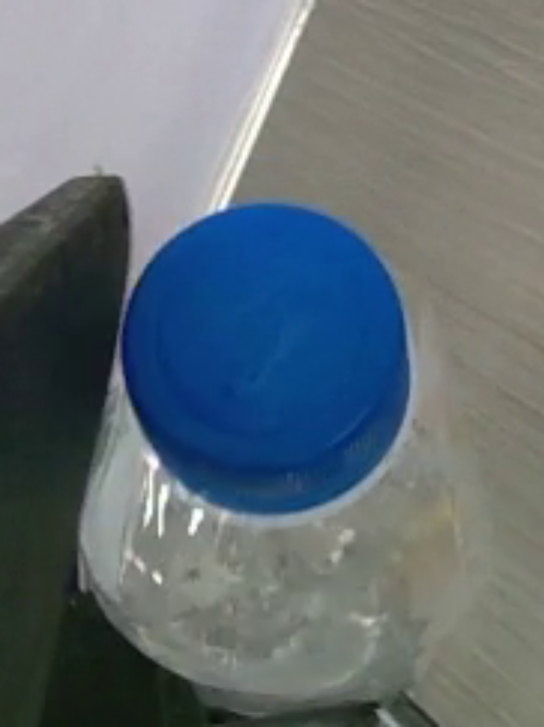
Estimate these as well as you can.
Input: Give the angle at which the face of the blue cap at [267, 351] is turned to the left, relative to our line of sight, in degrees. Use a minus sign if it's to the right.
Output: 8
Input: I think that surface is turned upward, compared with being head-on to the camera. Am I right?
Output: Yes.
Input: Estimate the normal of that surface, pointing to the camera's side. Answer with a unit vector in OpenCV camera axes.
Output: x=-0.12, y=-0.28, z=-0.95
